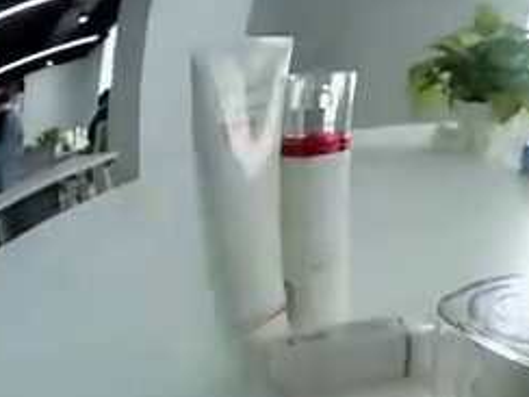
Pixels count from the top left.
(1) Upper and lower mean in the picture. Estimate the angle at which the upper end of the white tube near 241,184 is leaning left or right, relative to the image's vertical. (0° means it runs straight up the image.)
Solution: 2 degrees left
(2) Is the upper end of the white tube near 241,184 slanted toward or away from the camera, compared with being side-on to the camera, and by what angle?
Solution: 10 degrees toward the camera
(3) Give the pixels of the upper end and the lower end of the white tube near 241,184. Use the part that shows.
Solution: 247,39 and 256,328
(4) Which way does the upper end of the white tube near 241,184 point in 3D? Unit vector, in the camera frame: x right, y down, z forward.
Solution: [-0.10, -0.98, -0.19]
